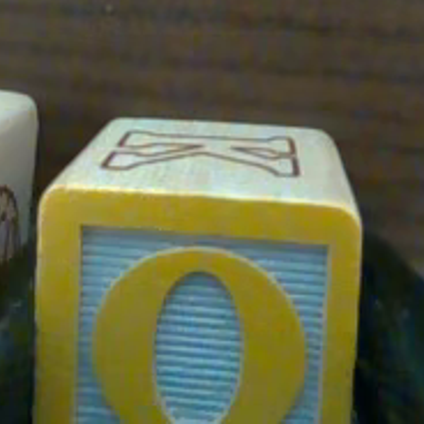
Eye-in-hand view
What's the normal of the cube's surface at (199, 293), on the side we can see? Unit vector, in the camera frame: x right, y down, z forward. [-0.01, 0.28, -0.96]
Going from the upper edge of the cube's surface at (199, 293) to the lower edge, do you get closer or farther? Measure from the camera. Farther
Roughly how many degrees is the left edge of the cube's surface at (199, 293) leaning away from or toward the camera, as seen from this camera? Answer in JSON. {"direction": "away", "degrees": 2}
